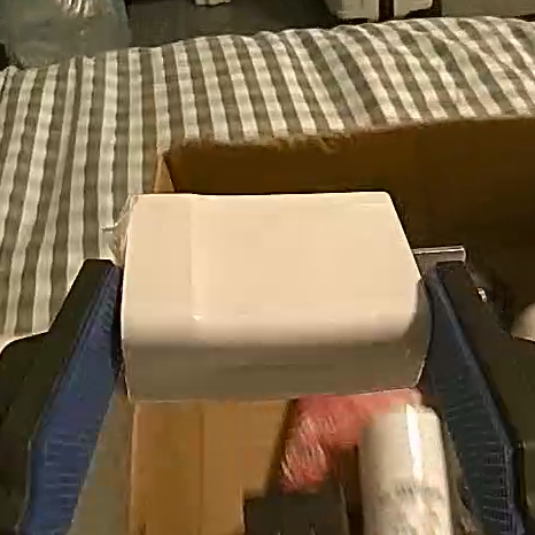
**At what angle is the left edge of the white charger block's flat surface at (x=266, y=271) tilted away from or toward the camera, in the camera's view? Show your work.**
Normal (right, down, forward): x=0.04, y=-0.64, z=-0.77
Result: 3° toward the camera.

